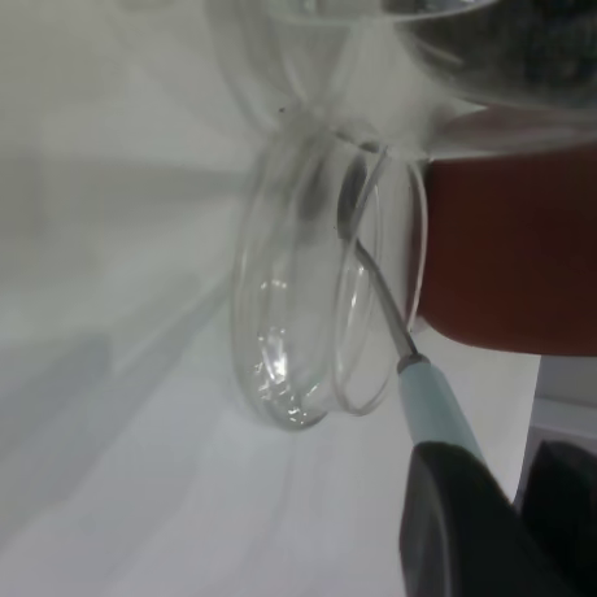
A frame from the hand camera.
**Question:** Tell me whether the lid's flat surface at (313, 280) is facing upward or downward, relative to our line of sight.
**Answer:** downward

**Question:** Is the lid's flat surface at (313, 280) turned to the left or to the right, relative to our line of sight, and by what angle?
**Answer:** 68° to the right

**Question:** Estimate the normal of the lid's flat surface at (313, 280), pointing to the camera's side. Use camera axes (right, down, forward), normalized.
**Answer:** (0.91, 0.17, -0.39)

